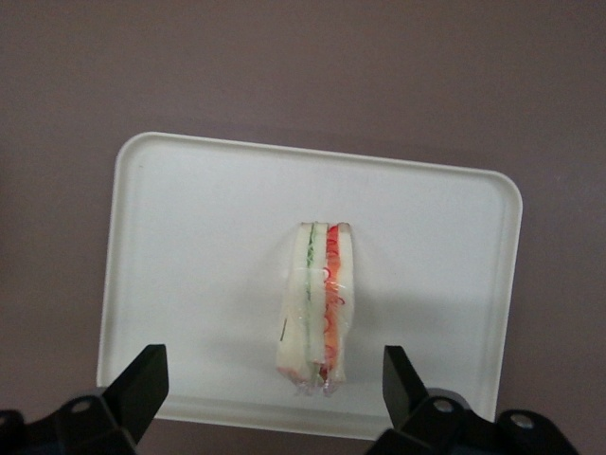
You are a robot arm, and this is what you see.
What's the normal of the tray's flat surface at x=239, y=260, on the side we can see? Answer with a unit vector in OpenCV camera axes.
[-0.01, 0.02, -1.00]
